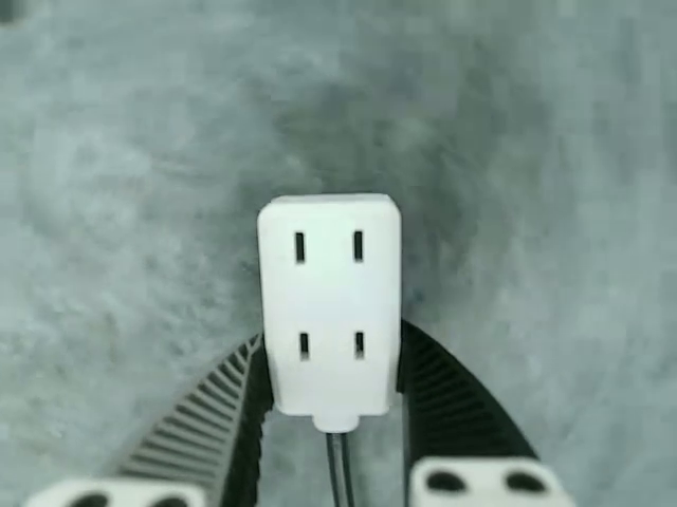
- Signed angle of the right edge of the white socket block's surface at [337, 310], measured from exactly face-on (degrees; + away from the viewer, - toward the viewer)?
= -6
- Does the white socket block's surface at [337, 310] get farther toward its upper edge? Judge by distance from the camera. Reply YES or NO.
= NO
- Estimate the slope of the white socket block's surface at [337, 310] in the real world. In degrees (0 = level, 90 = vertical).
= 7°
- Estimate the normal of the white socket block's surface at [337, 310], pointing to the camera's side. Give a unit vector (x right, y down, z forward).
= x=-0.10, y=0.38, z=-0.92
